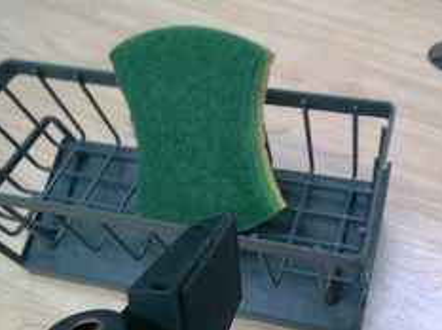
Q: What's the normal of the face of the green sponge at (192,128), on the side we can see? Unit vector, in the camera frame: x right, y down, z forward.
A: [-0.41, 0.11, -0.90]
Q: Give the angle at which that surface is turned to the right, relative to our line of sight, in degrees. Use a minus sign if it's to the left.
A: -28
